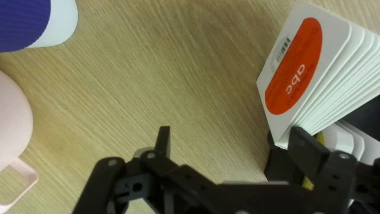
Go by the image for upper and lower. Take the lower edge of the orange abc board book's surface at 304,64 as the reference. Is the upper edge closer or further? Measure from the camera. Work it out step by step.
Normal (right, down, forward): [-0.97, -0.21, -0.12]
Result: further

